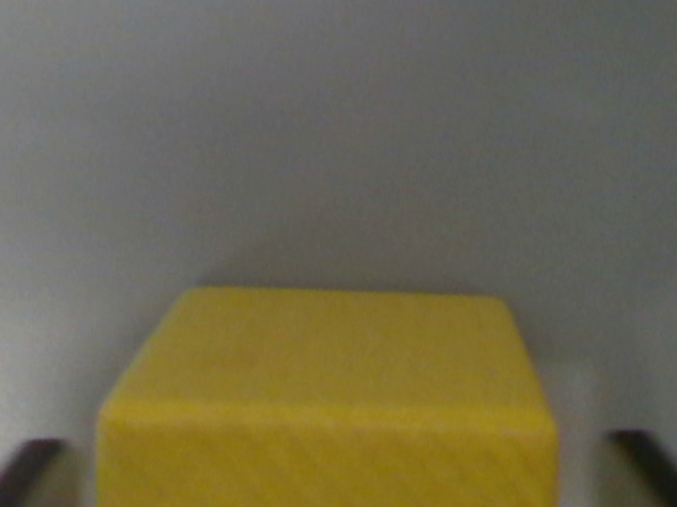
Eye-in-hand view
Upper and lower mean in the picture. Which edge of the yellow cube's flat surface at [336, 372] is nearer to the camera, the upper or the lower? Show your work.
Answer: Normal (right, down, forward): x=0.04, y=-0.97, z=-0.25
Result: lower
